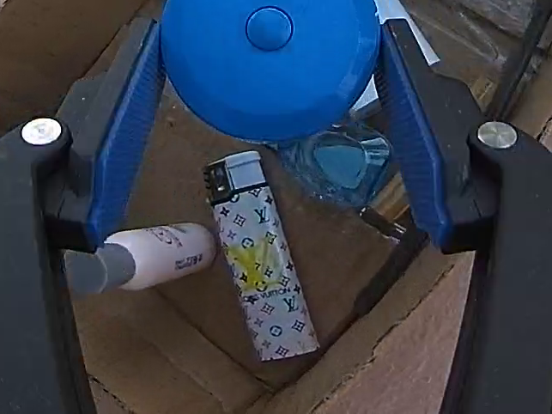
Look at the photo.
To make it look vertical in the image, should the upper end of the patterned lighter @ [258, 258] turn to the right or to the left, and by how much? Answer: turn it 17 deg right
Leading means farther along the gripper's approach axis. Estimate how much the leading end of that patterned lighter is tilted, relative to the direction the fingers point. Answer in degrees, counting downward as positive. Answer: -40
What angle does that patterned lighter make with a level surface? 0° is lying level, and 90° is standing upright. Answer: 0 deg
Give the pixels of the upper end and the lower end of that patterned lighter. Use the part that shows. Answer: [229, 155] and [290, 358]
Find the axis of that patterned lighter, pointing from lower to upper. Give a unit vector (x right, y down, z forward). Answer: (-0.27, -0.96, 0.01)
